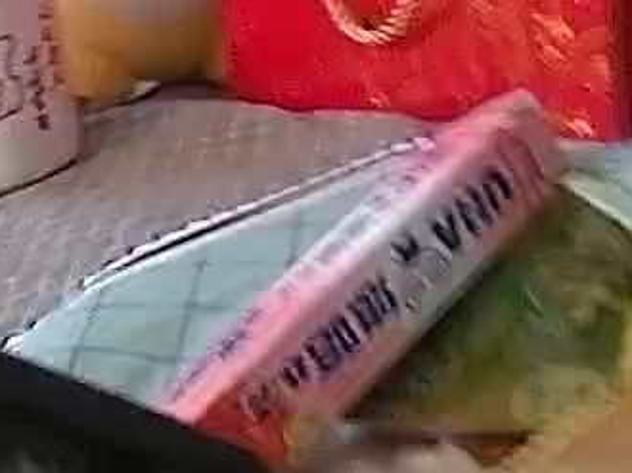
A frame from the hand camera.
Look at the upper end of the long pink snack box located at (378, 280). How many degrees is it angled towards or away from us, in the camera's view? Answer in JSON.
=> {"direction": "away", "degrees": 32}
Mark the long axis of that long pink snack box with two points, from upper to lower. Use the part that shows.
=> (547, 111) and (214, 454)
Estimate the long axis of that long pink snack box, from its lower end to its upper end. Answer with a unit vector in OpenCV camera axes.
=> [0.62, -0.60, 0.50]
